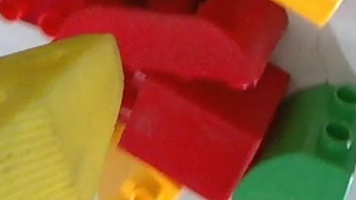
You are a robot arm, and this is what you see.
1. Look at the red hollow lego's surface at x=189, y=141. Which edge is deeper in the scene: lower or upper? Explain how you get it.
Normal (right, down, forward): (-0.44, 0.58, -0.69)
Result: Lower.
